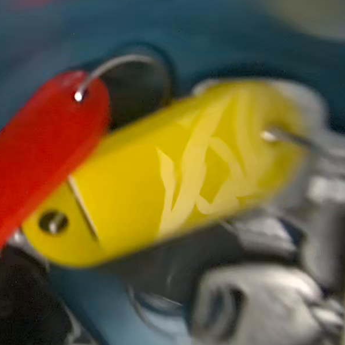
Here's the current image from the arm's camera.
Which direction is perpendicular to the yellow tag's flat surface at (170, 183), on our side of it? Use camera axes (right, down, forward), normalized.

(0.32, 0.27, -0.91)

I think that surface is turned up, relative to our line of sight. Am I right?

no

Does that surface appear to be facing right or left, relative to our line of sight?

right

